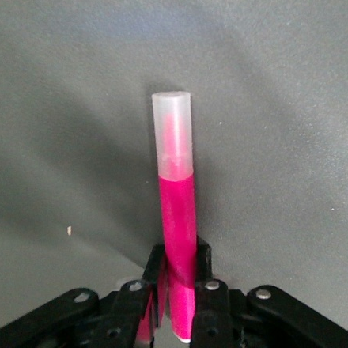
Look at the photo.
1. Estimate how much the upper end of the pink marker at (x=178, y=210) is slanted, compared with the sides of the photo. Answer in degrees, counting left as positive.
3
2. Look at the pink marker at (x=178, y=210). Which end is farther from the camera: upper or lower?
The lower end.
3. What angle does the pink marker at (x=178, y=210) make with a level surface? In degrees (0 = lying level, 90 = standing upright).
4 degrees.
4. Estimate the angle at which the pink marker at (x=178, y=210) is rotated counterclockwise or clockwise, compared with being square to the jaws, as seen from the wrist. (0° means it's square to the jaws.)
0 degrees.
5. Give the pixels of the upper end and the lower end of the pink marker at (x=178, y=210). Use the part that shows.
(x=173, y=92) and (x=185, y=342)
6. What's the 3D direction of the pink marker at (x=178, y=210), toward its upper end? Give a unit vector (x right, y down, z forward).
[-0.05, -0.94, -0.33]
